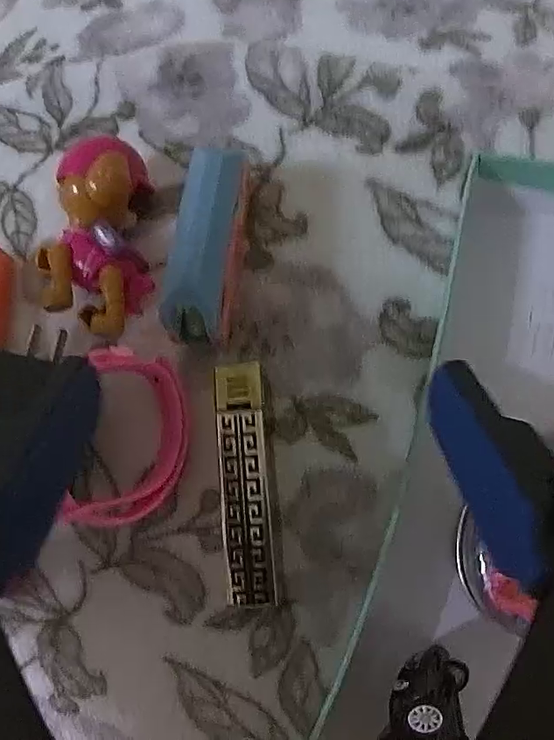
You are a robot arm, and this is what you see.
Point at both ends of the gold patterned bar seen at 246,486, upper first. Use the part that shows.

236,362 and 257,608

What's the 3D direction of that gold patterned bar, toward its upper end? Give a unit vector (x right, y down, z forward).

(-0.10, -0.96, 0.25)

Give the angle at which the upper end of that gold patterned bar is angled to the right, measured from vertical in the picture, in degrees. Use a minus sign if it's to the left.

-5

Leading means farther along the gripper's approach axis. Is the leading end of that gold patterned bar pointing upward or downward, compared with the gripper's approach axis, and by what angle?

up by 44 degrees

